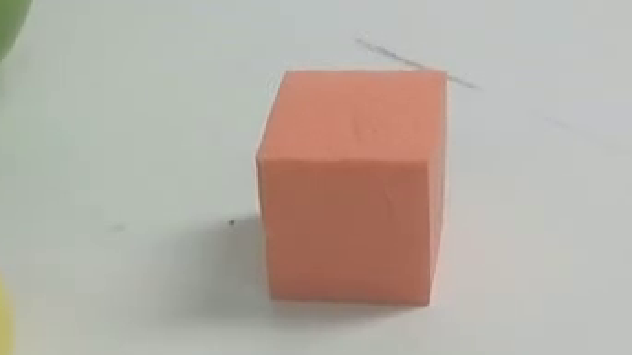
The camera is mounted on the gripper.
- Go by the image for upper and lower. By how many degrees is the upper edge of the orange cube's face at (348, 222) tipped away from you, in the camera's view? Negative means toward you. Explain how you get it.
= Normal (right, down, forward): [-0.15, 0.59, -0.79]
Result: -38
